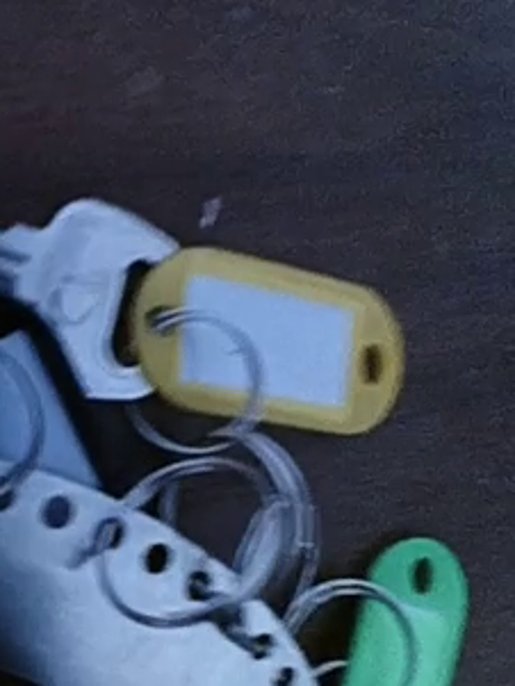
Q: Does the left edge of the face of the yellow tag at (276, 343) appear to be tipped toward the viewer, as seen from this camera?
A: yes
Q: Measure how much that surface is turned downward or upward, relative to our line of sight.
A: up by 1 degree
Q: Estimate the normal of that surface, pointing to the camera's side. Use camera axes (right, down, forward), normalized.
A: (0.55, -0.02, -0.83)
